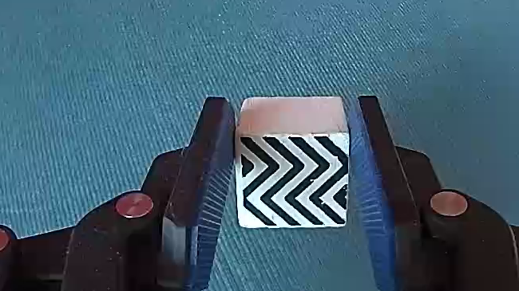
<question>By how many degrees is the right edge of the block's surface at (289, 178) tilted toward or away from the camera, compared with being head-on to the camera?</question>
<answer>1 degree toward the camera</answer>
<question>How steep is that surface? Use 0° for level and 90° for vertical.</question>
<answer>59 degrees</answer>
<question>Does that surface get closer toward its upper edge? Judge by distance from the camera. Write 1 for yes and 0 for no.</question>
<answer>1</answer>
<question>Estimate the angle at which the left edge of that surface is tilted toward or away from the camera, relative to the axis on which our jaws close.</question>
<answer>0 degrees</answer>
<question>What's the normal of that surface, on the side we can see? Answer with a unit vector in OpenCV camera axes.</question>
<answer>x=-0.06, y=0.51, z=-0.86</answer>
